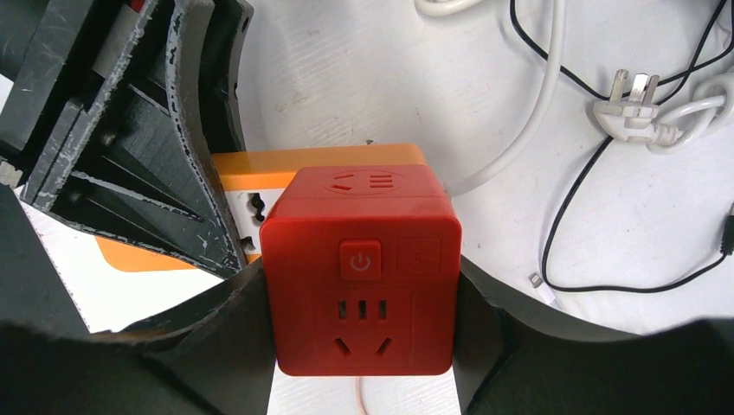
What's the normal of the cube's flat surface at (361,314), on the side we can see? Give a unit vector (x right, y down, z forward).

x=-0.02, y=0.30, z=-0.95

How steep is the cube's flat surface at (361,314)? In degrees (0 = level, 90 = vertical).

11°.

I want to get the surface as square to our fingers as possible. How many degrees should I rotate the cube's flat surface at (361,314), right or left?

Turn it 2° right.

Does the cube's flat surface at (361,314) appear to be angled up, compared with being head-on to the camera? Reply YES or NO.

NO

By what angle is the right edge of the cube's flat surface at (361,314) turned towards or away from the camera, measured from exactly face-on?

2° towards the camera.

